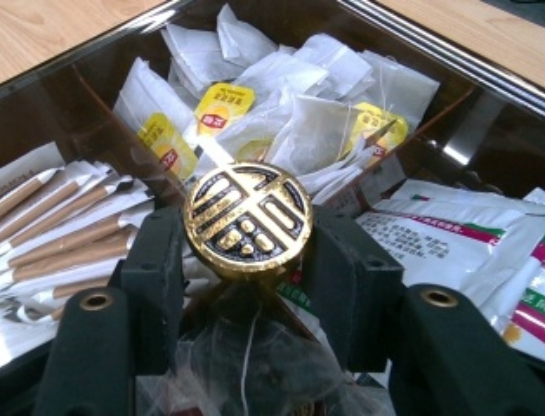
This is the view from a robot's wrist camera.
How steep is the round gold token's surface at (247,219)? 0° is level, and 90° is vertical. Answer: 11°
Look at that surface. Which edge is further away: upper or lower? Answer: the upper edge
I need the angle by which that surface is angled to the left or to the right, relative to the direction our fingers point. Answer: to the left by 9°
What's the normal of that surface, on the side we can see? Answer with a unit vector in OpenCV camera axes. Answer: [0.04, -0.41, -0.91]
